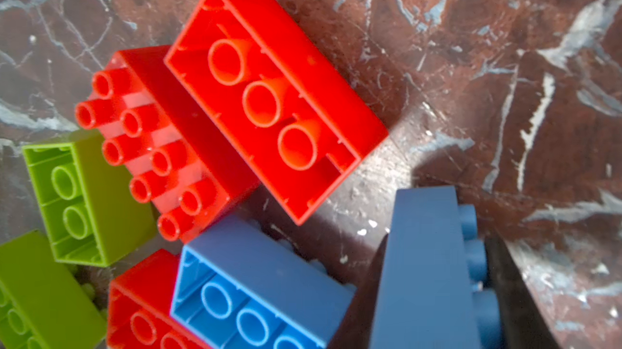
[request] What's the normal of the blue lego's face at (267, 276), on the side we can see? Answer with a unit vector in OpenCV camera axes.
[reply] (0.17, -0.74, -0.65)
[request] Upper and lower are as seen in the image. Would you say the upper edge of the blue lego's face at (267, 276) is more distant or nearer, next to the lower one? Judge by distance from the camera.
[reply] More distant
